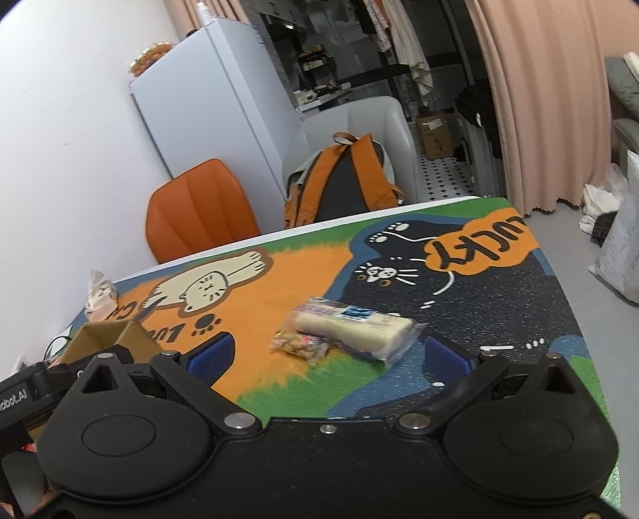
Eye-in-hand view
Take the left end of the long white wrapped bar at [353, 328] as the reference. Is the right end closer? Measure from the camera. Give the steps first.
Ends: right [420, 345]; left [287, 308]
Axis, left to right (right, down, forward): (0.76, 0.11, -0.64)
Result: yes
